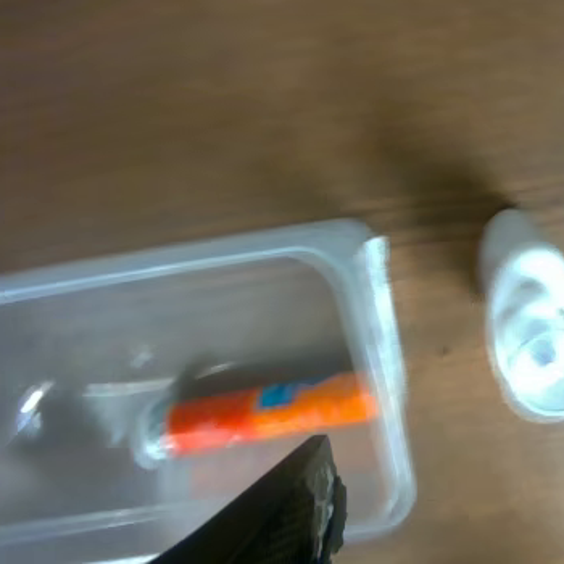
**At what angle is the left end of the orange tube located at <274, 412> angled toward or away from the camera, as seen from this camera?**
27 deg away.

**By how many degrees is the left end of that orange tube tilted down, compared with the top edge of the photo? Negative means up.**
11

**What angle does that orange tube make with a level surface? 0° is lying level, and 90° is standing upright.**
1 deg.

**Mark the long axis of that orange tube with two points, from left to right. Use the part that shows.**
<161, 433> and <374, 393>

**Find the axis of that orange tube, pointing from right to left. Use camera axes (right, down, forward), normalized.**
(-0.90, 0.19, 0.39)

